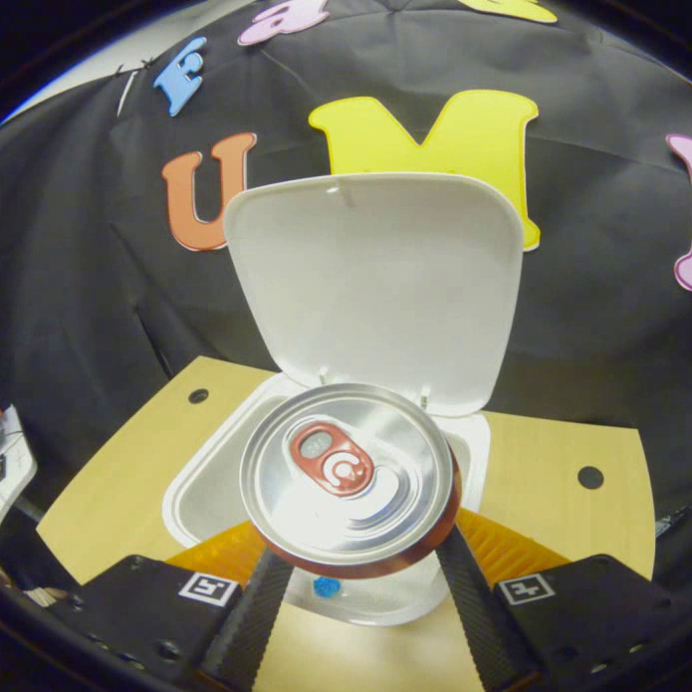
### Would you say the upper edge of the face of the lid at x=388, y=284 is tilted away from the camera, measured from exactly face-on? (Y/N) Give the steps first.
Normal (right, down, forward): [-0.39, 0.62, -0.68]
Result: N

